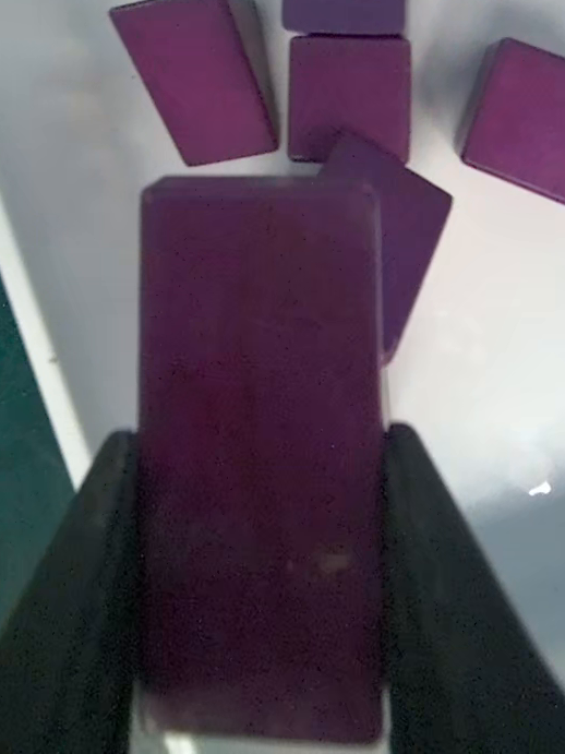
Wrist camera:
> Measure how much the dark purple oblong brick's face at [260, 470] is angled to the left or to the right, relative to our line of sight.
left by 4°
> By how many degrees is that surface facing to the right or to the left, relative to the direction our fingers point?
left by 6°
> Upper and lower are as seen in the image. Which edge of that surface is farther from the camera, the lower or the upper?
lower
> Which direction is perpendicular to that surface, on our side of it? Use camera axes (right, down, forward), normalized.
x=-0.03, y=0.22, z=-0.97
